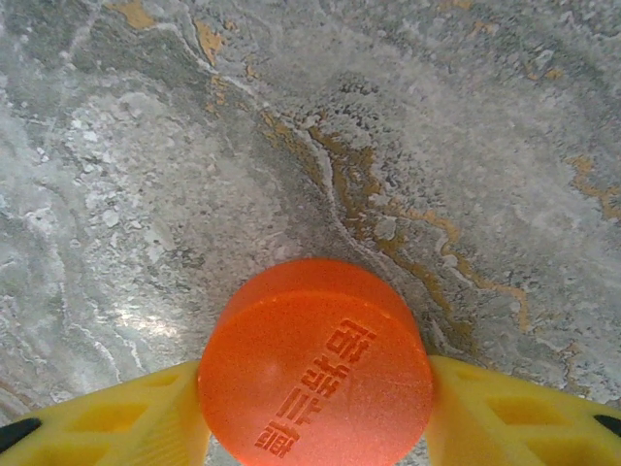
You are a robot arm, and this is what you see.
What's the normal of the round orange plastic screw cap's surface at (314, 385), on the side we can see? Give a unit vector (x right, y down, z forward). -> [-0.05, 0.28, -0.96]
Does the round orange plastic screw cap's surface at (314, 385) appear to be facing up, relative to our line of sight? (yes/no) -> No
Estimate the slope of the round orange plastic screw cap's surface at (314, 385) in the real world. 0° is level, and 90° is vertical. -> 1 deg
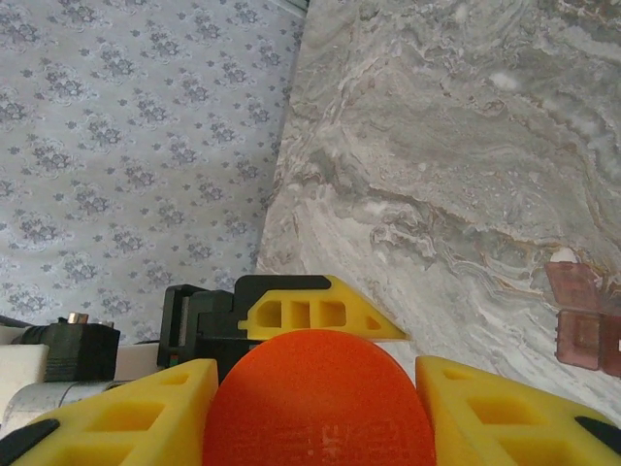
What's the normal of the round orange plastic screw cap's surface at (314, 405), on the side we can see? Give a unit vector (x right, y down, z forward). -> [-0.12, -0.42, -0.90]
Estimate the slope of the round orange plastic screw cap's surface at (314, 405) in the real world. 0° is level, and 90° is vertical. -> 49 deg
